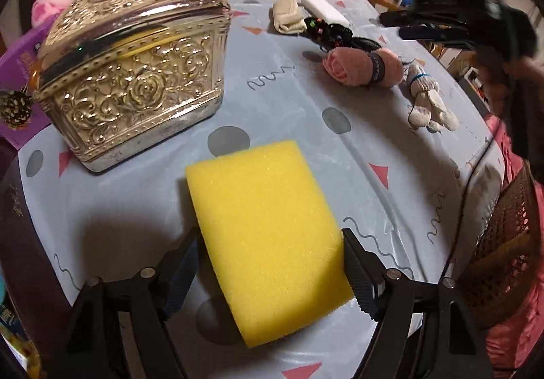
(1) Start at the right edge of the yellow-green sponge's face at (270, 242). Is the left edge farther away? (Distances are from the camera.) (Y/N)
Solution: N
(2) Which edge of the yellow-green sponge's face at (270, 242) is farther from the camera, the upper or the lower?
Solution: upper
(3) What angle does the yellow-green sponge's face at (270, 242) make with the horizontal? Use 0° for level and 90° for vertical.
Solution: 3 degrees
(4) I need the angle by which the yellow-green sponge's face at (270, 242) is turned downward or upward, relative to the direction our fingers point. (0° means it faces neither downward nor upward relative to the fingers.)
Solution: up by 44 degrees
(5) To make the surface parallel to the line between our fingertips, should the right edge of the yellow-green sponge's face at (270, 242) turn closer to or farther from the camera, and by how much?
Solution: turn it closer to the camera by 7 degrees
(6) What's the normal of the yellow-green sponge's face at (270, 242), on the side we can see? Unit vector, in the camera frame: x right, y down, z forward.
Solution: x=0.15, y=-0.42, z=-0.90
